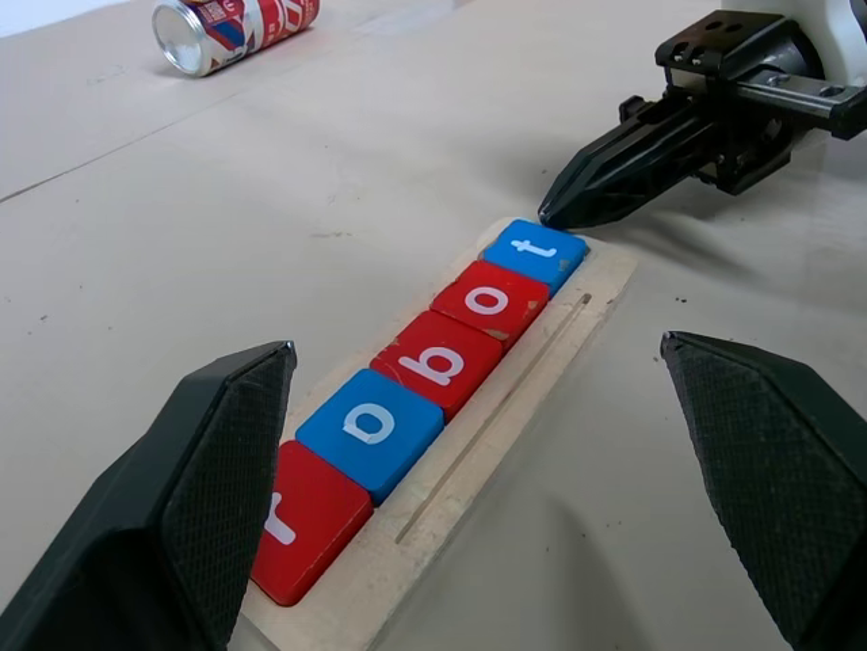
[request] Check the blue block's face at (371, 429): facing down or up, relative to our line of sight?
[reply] Up
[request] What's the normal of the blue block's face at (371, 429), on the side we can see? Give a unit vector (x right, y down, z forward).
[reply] (-0.02, -0.72, -0.69)
